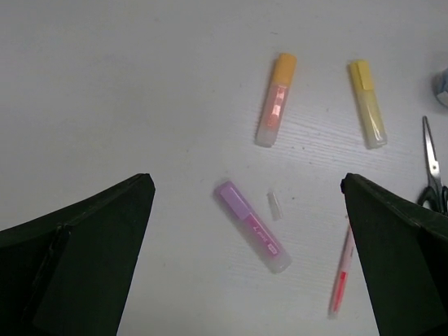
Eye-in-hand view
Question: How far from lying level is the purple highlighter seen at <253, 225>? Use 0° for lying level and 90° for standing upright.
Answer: 6 degrees

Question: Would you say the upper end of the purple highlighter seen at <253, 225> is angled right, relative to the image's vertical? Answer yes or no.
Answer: no

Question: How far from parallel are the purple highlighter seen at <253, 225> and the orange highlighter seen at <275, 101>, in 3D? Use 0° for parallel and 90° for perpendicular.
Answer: 51 degrees

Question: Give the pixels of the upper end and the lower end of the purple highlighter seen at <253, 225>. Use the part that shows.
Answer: <223, 183> and <284, 269>

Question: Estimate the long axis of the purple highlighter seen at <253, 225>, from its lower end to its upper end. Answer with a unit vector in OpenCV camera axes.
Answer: (-0.57, -0.82, -0.04)

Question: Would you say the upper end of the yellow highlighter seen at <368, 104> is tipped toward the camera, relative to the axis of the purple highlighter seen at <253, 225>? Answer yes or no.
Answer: no

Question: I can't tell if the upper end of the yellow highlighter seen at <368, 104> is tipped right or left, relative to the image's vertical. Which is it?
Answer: left

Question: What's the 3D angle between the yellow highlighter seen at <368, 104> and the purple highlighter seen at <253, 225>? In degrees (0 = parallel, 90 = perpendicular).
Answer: 23 degrees

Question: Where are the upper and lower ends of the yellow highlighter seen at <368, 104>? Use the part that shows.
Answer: <357, 60> and <378, 147>

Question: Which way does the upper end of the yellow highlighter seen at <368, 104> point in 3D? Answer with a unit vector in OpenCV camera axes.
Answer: (-0.20, -0.98, 0.02)

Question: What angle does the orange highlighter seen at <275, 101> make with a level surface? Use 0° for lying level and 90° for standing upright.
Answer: 3 degrees

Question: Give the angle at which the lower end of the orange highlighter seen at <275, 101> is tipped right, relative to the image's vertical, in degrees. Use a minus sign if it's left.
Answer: -15

